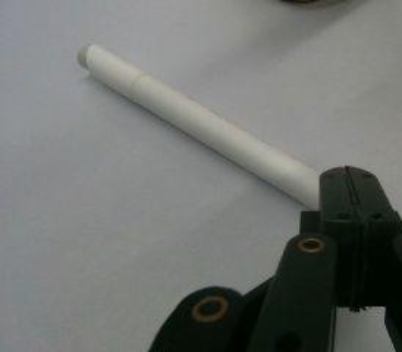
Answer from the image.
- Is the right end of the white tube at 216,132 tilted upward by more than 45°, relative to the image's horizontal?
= No
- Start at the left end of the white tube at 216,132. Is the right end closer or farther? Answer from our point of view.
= Closer
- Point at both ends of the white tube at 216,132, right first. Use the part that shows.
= 323,197 and 80,49
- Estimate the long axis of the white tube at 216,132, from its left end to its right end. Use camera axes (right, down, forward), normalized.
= (0.77, 0.51, -0.38)
